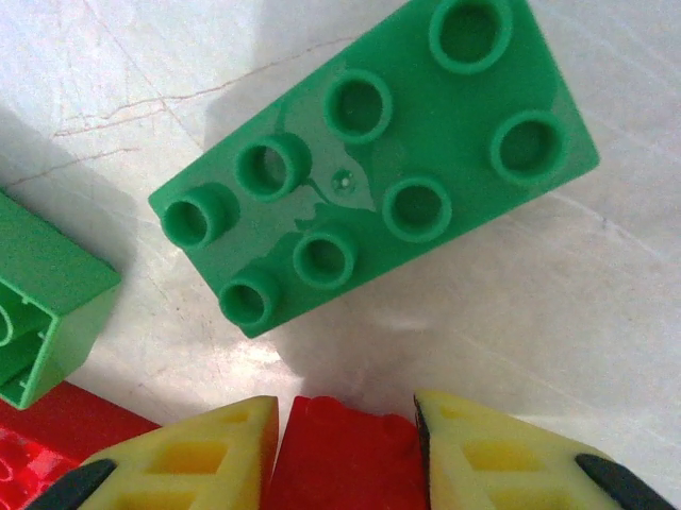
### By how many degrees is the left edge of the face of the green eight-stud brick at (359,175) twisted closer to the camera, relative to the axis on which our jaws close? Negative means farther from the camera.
-13

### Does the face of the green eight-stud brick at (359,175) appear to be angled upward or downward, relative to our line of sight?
down

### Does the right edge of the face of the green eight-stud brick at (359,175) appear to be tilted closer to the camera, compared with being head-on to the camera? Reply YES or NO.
YES

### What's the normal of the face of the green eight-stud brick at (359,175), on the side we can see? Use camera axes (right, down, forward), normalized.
(-0.22, 0.33, -0.92)

